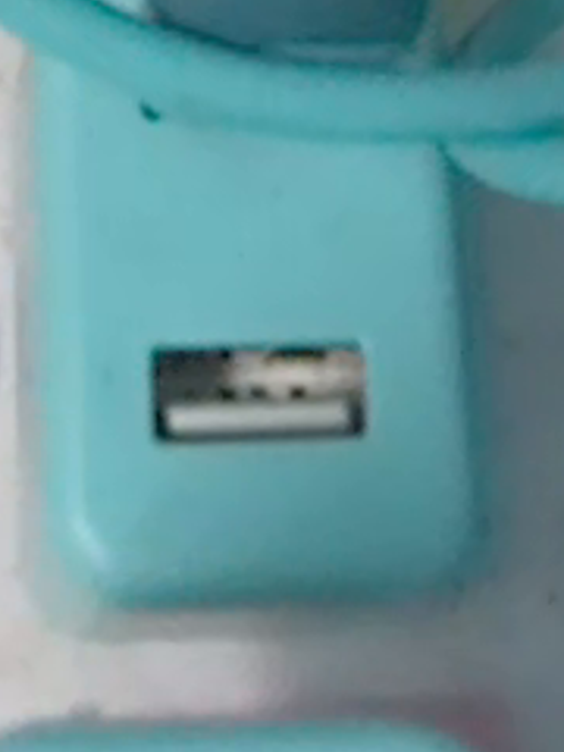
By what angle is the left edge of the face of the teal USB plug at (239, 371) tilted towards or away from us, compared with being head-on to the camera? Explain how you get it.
Normal (right, down, forward): x=0.14, y=0.01, z=-0.99
Result: 7° towards

